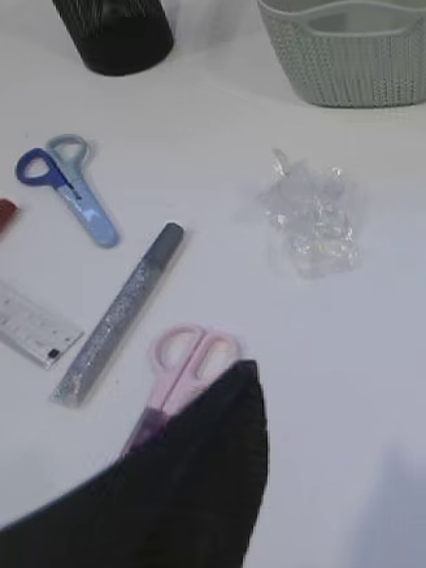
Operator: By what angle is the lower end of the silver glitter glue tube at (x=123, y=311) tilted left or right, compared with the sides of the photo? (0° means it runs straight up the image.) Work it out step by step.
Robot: Ends: lower (x=62, y=405); upper (x=178, y=225)
Result: Left by 33 degrees.
